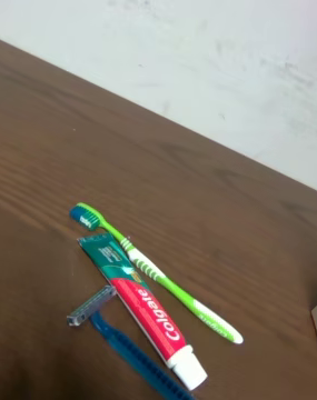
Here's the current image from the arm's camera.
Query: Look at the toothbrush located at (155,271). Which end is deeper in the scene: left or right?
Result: left
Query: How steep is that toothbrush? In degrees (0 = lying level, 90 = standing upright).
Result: 0°
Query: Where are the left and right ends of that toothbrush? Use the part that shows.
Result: (77,203) and (239,345)
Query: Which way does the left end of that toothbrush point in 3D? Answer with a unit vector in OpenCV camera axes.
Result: [-0.75, -0.60, 0.28]
